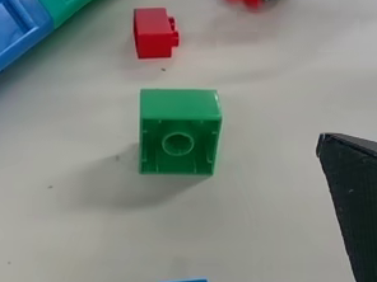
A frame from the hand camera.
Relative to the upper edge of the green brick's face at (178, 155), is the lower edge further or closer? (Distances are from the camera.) Further
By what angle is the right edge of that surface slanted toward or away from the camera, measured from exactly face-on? 2° away
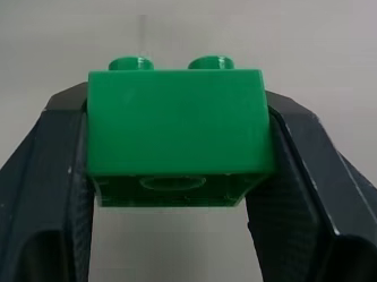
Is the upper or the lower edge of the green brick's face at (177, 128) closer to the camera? Lower
